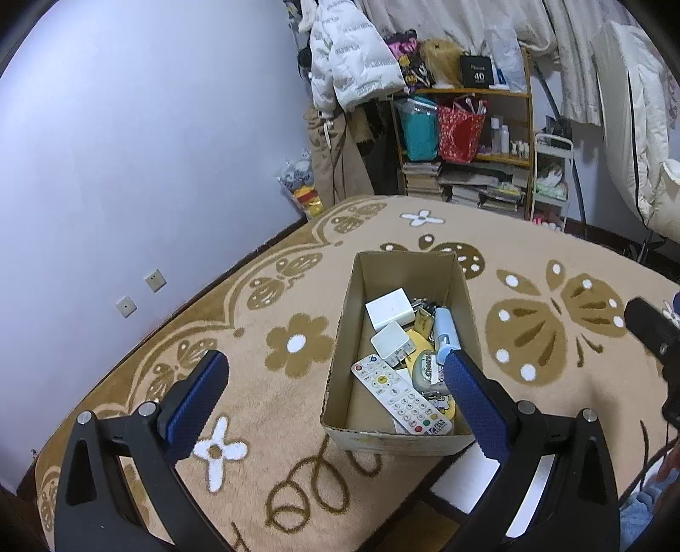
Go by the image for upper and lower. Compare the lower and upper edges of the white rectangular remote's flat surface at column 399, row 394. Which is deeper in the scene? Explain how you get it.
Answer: Normal (right, down, forward): [-0.14, -0.83, -0.54]
Result: upper
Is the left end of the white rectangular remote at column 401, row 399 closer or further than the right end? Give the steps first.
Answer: Ends: left column 360, row 358; right column 442, row 438
Axis, right to left (right, down, forward): [-0.53, -0.40, 0.75]
Result: further
